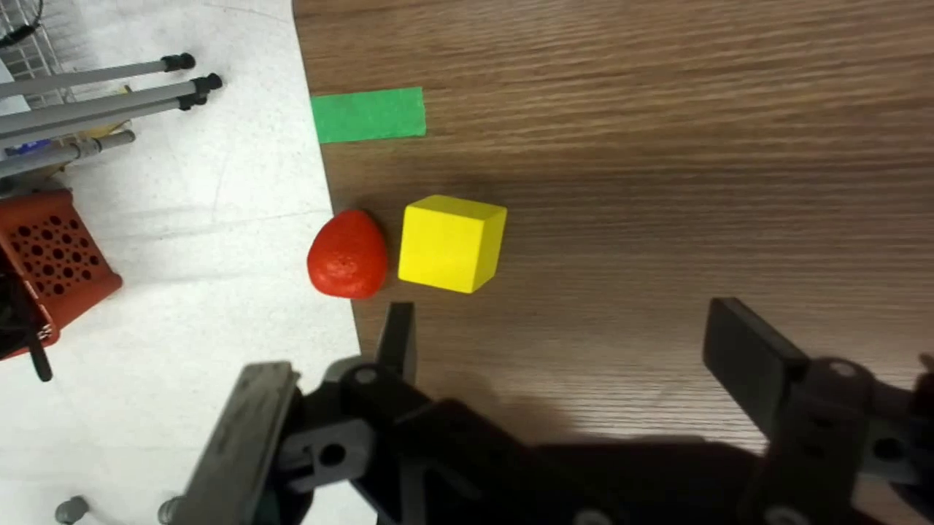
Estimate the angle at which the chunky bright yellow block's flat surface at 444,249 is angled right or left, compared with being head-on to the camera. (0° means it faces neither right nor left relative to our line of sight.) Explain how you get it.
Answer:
Normal (right, down, forward): [-0.24, 0.35, -0.91]
Result: left by 17 degrees
